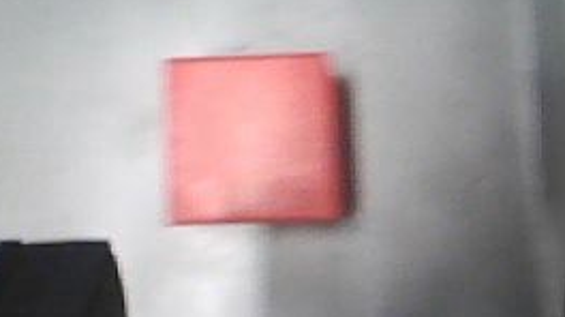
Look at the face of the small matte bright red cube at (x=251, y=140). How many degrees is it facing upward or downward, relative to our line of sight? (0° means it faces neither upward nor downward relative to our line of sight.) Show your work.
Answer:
Normal (right, down, forward): (-0.14, -0.03, -0.99)
Result: 3° upward
